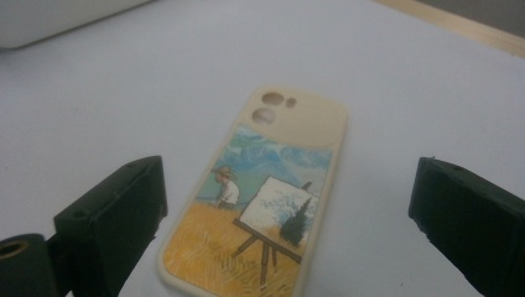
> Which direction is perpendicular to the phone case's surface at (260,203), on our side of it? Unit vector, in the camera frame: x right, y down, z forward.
[0.02, -0.61, -0.79]
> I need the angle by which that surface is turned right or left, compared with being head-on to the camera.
right by 1 deg
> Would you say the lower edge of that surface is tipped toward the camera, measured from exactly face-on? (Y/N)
Y
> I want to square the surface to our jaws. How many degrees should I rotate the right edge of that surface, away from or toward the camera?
turn it toward the camera by 1 deg
